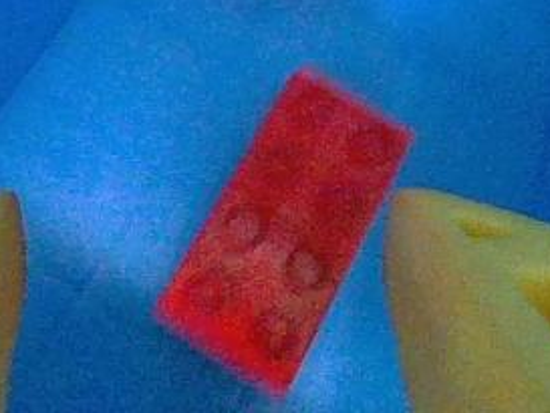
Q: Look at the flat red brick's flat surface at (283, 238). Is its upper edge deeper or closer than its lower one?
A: deeper
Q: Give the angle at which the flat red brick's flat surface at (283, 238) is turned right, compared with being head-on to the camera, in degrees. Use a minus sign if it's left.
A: 11
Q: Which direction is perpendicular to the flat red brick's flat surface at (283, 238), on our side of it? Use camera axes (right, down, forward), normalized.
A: x=0.17, y=-0.18, z=-0.97
